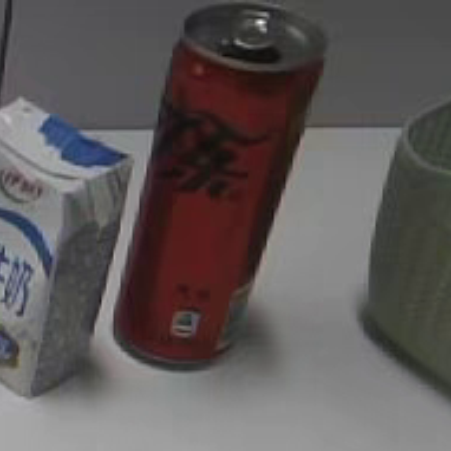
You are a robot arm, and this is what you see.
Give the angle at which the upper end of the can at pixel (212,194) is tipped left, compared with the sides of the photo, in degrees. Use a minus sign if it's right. -15
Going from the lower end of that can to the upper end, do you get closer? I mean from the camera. yes
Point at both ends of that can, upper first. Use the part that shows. (263,5) and (166,364)
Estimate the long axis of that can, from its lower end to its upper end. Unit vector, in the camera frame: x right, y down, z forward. (0.20, -0.85, -0.49)
